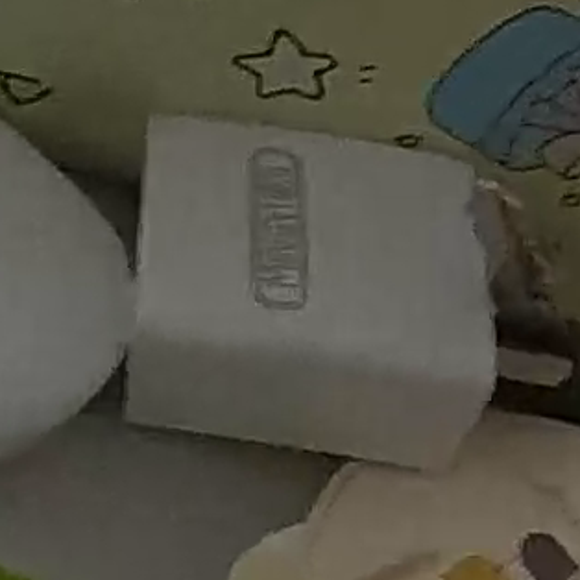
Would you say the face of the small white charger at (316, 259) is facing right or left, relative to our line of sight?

Right.

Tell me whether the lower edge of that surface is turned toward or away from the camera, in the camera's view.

Toward.

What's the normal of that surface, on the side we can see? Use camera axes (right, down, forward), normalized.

x=0.35, y=-0.49, z=-0.80

